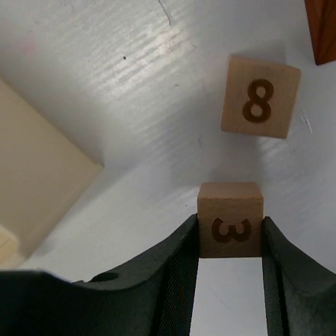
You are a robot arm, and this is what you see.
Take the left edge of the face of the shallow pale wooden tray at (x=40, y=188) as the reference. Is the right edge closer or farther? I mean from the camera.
Farther.
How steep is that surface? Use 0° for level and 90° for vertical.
87°.
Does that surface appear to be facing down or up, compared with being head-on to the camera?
Up.
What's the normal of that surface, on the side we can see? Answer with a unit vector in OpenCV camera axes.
[0.76, -0.58, -0.30]
